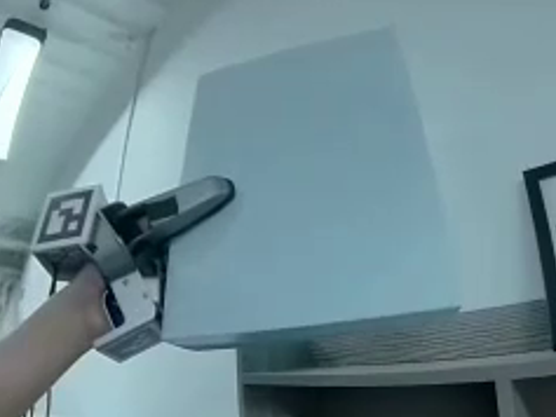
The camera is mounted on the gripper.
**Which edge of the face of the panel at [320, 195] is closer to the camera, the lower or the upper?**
Lower.

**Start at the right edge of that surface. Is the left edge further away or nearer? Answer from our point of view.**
Further away.

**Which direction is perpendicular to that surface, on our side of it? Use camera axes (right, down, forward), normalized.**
x=-0.37, y=-0.47, z=-0.80

